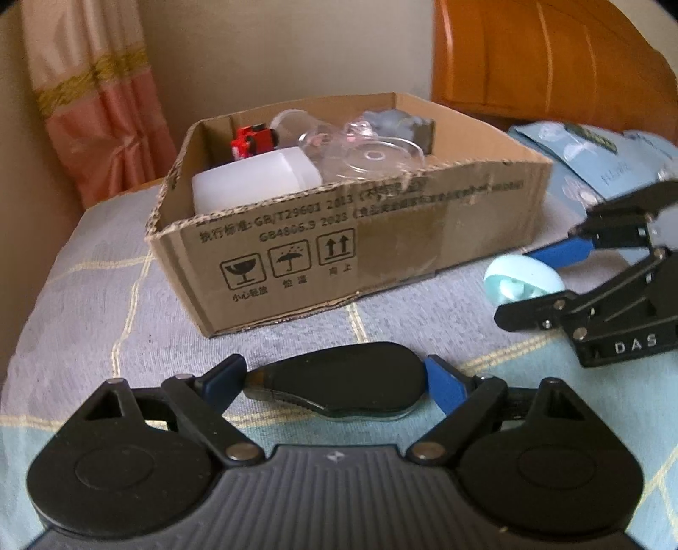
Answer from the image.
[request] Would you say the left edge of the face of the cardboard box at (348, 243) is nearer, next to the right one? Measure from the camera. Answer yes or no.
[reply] Yes.
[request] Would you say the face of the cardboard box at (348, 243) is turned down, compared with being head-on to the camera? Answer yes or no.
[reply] Yes.
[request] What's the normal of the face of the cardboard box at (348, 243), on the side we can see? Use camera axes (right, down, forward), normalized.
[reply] x=0.32, y=0.63, z=-0.71
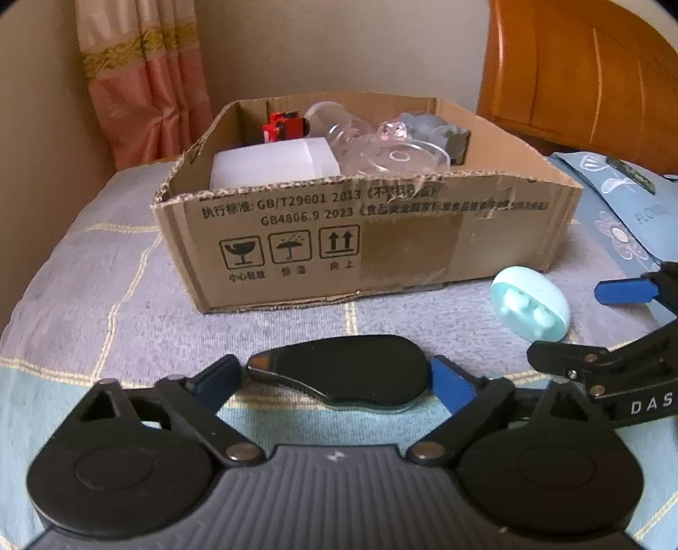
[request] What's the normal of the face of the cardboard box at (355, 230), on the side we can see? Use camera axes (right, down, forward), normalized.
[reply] x=0.16, y=0.67, z=-0.72
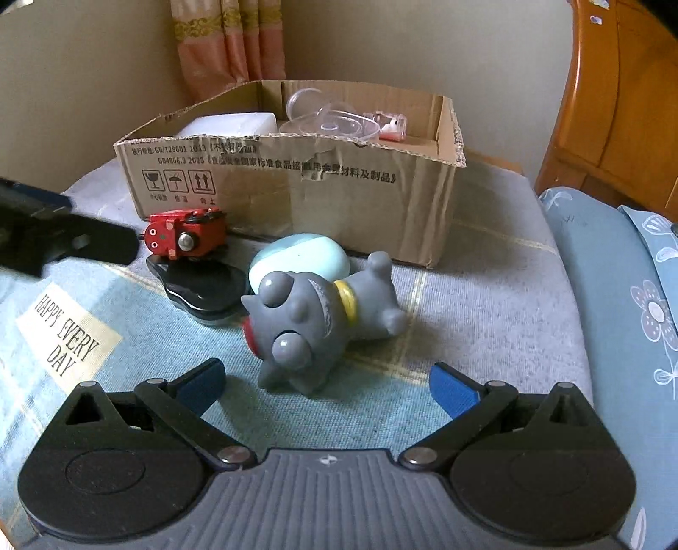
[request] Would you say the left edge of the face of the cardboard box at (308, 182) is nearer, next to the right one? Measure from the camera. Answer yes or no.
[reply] No.
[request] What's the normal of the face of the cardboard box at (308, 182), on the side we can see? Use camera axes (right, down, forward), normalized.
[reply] x=-0.25, y=0.66, z=-0.71
